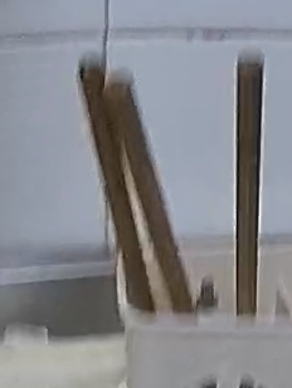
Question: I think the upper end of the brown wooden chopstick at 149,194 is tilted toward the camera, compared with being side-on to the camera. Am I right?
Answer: Yes.

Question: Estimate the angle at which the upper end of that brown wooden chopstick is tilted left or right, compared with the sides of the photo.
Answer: Left by 17 degrees.

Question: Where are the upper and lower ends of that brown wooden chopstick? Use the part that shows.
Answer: 112,74 and 186,315

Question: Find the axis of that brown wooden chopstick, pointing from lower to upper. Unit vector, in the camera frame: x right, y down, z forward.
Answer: x=-0.23, y=-0.75, z=-0.62

